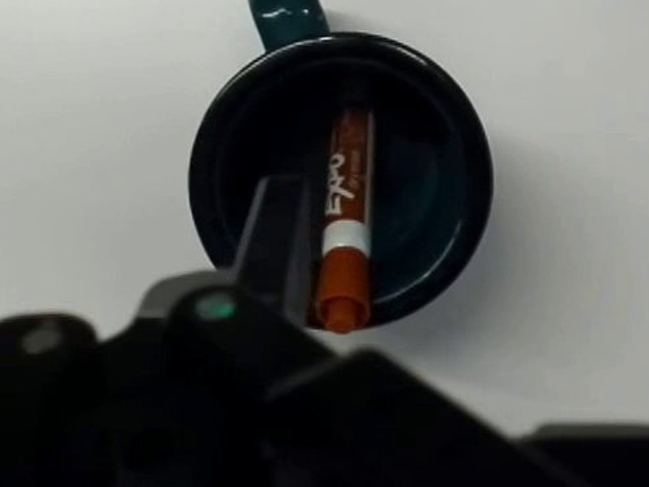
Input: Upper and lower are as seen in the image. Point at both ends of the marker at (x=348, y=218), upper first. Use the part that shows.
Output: (x=354, y=107) and (x=341, y=333)
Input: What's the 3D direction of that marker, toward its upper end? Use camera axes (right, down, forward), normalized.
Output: [0.06, -0.75, 0.66]
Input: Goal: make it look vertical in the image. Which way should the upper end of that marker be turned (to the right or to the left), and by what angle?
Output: turn it left by 4 degrees
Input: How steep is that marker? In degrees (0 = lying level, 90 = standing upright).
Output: 48 degrees
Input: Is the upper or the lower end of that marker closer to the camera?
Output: lower
